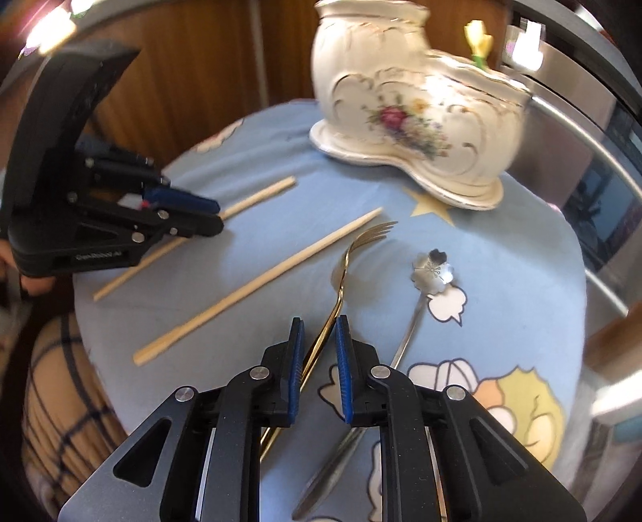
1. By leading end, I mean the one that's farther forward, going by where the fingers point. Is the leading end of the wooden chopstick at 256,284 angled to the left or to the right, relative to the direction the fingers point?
right
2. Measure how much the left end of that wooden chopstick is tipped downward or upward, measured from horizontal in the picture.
down by 32 deg
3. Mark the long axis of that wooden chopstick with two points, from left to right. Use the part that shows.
134,362 and 382,208
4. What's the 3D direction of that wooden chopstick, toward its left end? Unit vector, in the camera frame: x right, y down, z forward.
(-0.80, 0.50, -0.34)
